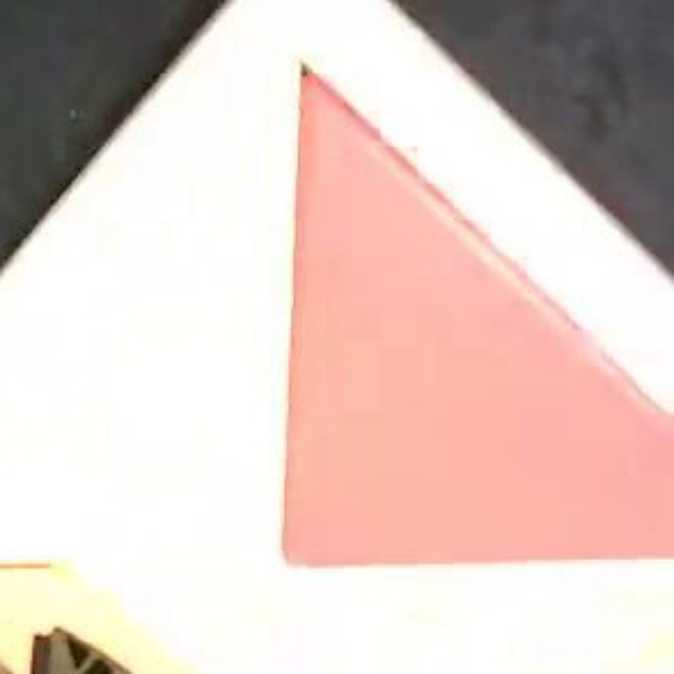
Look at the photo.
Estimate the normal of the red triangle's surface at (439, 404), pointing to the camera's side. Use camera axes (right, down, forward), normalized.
x=0.24, y=0.36, z=-0.90

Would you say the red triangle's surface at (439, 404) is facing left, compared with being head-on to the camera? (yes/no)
No.

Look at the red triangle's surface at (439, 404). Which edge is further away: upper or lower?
The lower edge.

